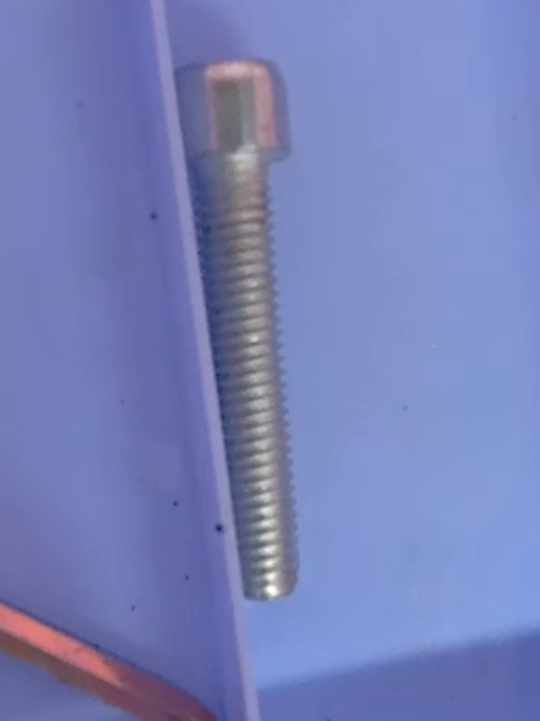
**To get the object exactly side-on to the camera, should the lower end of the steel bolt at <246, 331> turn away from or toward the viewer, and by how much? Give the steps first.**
Ends: lower <267, 600>; upper <224, 61>
Axis, upper to lower (right, down, forward): [0.08, 0.99, 0.10]
Result: Turn it 4° toward the viewer

